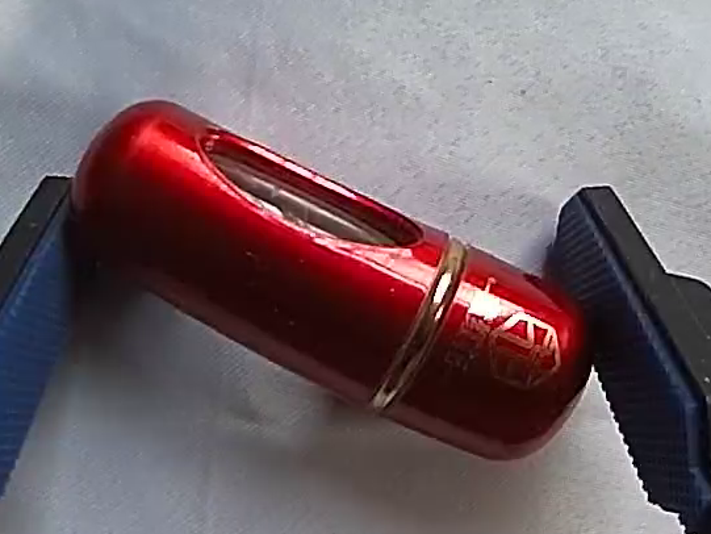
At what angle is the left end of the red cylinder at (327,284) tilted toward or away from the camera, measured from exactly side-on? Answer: 0 degrees
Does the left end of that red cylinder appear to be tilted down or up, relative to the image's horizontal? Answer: Up
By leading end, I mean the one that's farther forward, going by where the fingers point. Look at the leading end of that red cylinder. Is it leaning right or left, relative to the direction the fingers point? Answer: Left
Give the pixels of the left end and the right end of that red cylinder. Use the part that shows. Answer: (87,149) and (576,399)
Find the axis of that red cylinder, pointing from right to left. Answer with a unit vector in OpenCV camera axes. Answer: [-0.89, -0.46, -0.01]
